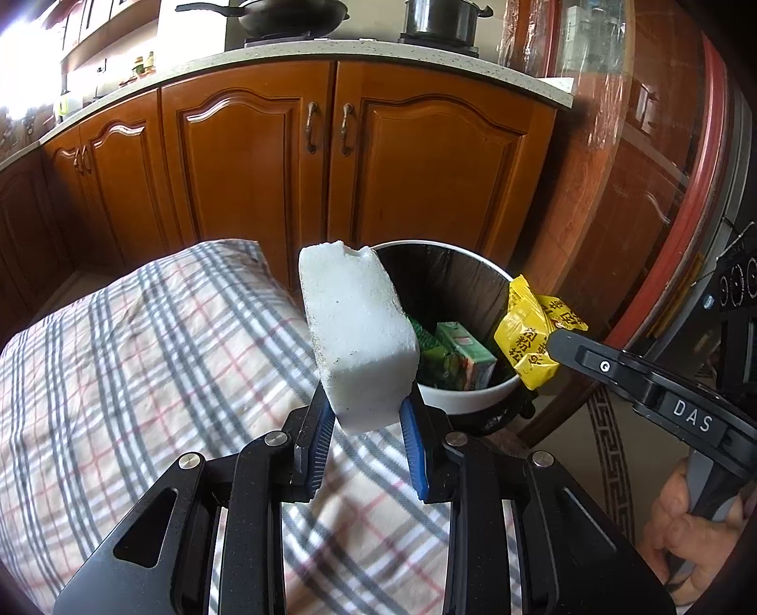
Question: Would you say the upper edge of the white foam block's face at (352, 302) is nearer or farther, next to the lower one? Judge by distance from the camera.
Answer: Farther

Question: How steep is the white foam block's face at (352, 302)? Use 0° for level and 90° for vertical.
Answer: 15 degrees

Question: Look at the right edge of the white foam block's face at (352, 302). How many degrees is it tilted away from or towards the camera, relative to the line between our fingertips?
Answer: 3 degrees towards the camera

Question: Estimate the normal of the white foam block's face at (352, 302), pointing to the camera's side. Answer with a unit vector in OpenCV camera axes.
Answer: (0.00, -0.55, -0.84)

